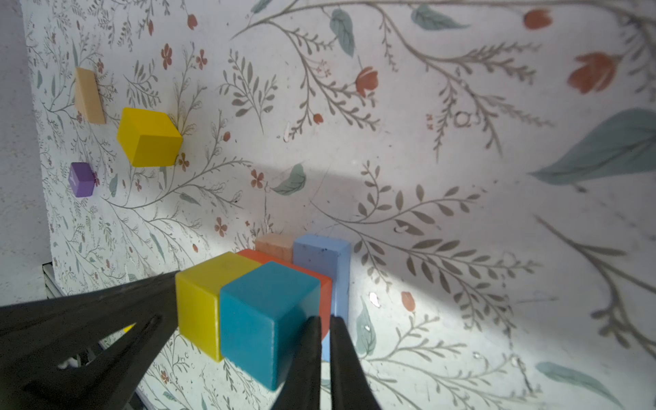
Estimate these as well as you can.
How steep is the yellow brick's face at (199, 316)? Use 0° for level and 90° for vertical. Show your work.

Normal (right, down, forward): (-0.48, 0.15, -0.86)
Up: (-0.47, 0.15, -0.87)
Result: 1 degree.

